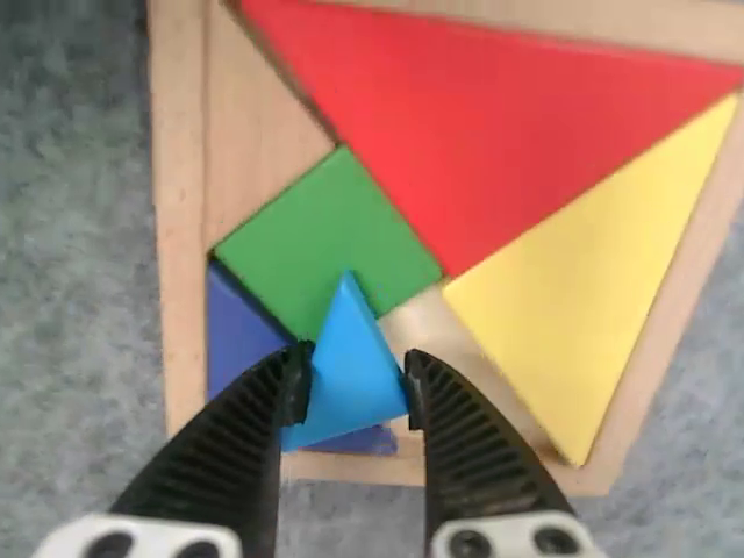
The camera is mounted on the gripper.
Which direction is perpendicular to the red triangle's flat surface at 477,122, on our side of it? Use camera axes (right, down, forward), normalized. (0.11, 0.38, -0.92)
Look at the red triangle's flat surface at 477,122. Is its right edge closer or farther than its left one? Farther.
